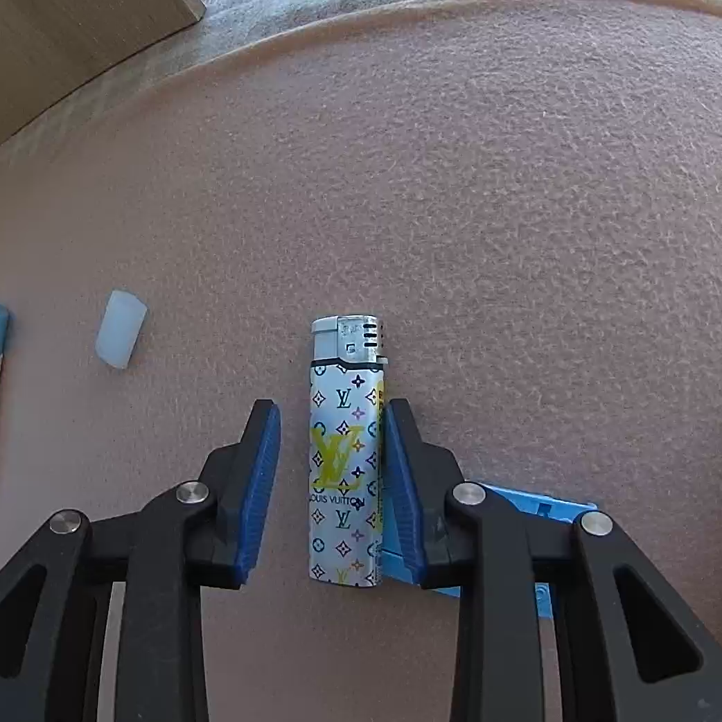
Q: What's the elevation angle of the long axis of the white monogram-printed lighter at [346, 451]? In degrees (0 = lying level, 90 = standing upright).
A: 2°
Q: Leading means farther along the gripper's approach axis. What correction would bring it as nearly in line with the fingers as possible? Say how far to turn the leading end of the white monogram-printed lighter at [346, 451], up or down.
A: Turn it 62° down
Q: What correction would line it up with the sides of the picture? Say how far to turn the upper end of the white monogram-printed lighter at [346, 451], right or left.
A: Turn it 2° left
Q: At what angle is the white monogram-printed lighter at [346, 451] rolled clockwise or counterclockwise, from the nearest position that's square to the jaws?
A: 2° clockwise
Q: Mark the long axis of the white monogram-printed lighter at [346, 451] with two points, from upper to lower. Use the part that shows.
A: [350, 315] and [340, 586]
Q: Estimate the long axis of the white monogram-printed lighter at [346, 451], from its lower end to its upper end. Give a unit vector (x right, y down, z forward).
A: x=0.02, y=-1.00, z=0.10
